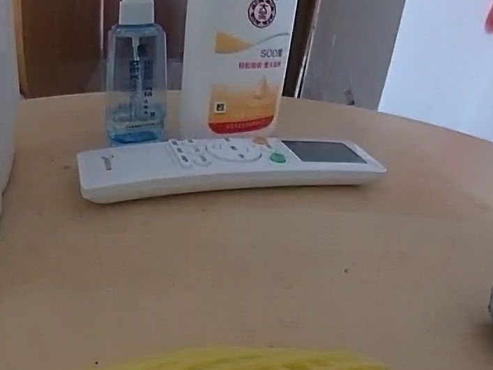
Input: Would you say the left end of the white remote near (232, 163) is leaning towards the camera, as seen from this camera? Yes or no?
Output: yes
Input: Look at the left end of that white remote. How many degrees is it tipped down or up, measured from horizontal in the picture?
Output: down by 2 degrees
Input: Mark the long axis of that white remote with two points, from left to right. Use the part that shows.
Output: (79, 178) and (385, 165)
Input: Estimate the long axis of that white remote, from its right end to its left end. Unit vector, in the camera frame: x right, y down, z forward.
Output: (-0.93, 0.05, -0.37)
